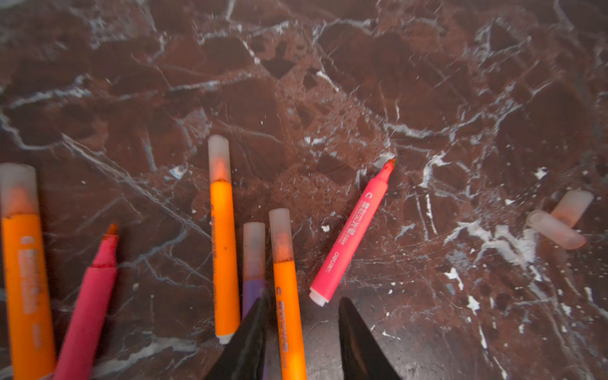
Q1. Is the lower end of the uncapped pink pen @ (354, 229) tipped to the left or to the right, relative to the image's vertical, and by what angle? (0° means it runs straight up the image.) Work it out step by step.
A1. Ends: lower (314, 303); upper (393, 158)
Result: 29° left

